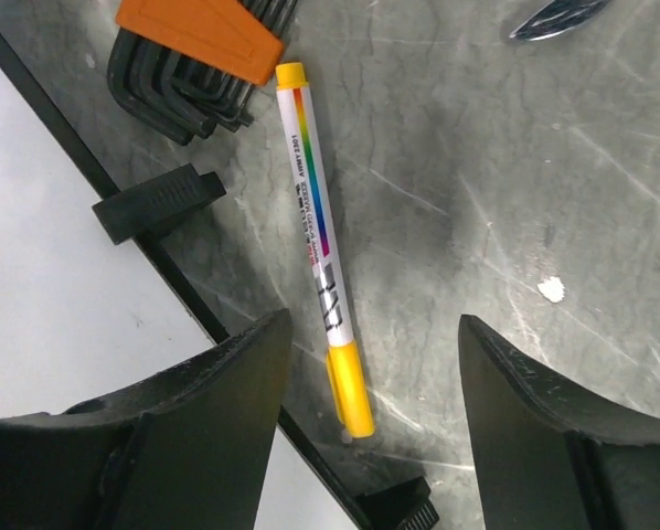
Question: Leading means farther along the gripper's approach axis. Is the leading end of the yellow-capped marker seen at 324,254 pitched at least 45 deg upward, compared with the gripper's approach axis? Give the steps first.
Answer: Ends: upper 288,61; lower 359,439
Axis, lower to upper (right, down, forward): (-0.17, -0.94, -0.29)
Fingers: (0.09, -0.77, 0.63)
Result: Yes.

